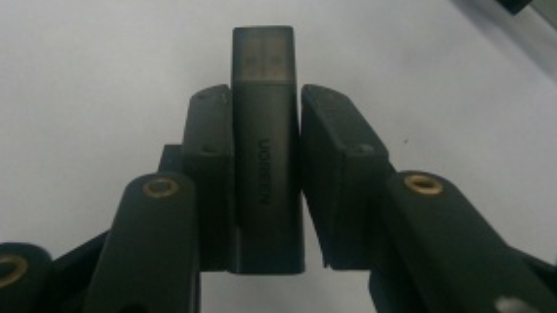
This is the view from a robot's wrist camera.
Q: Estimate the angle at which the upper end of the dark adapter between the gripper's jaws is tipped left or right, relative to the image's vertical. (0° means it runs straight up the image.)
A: left by 2 deg
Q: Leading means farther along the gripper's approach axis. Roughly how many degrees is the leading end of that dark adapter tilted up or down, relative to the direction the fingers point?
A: up by 60 deg
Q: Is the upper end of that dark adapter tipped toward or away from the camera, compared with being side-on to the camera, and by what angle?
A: away from the camera by 10 deg
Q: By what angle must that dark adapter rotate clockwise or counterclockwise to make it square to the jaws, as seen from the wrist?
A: turn it clockwise by 1 deg
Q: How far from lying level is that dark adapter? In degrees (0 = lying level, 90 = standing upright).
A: 1 deg
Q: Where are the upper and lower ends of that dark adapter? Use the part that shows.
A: (263,27) and (270,273)
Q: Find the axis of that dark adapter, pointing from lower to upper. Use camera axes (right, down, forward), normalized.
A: x=-0.03, y=-0.99, z=0.15
